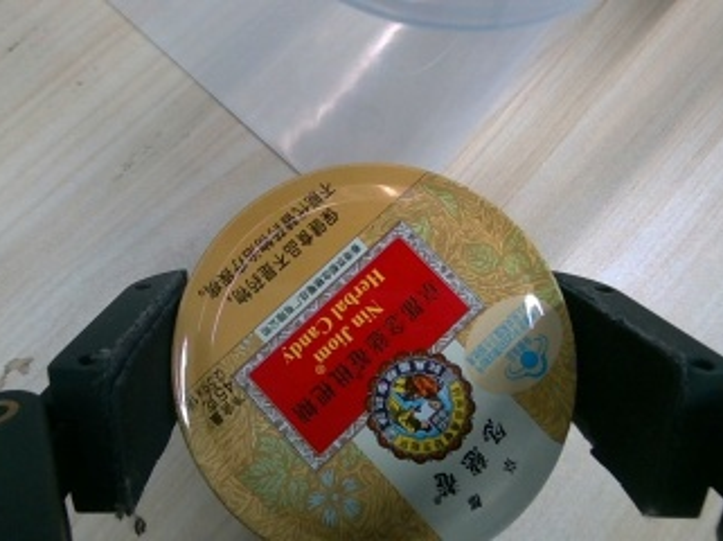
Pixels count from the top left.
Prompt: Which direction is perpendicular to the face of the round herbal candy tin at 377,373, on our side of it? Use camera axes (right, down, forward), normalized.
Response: (0.11, -0.16, -0.98)

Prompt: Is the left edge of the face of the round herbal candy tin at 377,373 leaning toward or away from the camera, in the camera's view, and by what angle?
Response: Toward by 8 degrees.

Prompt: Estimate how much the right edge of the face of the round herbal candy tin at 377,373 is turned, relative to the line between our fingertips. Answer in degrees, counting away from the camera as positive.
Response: 2

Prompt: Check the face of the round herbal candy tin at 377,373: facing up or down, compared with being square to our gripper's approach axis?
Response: Up.

